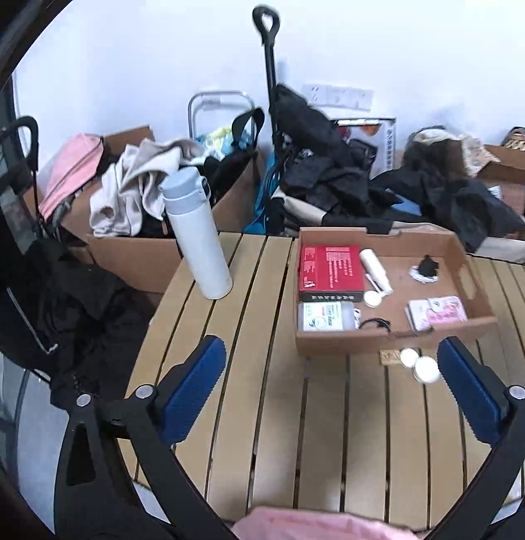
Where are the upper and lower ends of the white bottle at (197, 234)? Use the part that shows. (178, 170) and (221, 297)
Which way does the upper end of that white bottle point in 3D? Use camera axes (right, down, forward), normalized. [-0.12, -0.67, -0.73]
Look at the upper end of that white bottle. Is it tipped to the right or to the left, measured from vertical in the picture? Left
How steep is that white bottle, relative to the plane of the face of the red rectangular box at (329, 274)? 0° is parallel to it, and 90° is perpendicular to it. 88°
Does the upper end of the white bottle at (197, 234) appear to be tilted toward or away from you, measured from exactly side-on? Toward
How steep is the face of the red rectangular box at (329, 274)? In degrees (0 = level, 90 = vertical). 1°
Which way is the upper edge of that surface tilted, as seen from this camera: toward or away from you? Away
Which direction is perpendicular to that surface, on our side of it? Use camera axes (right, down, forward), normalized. [-0.13, -0.65, -0.75]
